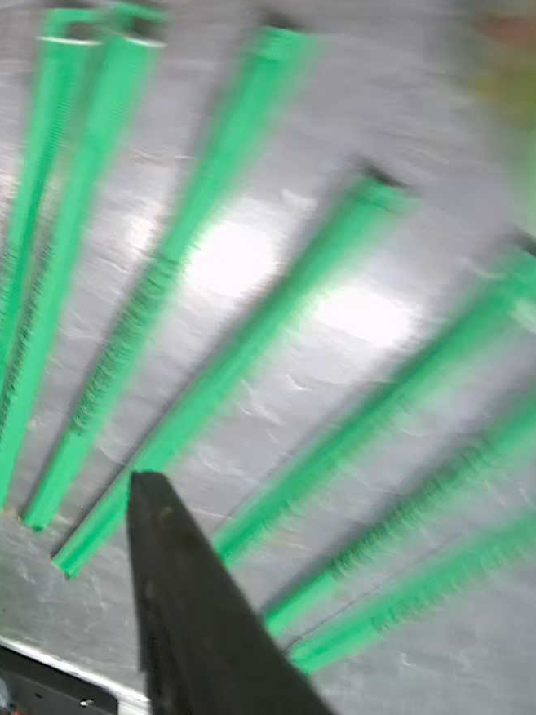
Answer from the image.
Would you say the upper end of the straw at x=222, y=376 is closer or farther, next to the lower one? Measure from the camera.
closer
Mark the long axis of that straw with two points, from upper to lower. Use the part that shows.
x=388, y=181 and x=58, y=569
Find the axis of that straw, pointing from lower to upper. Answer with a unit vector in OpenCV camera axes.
x=0.57, y=-0.62, z=-0.54
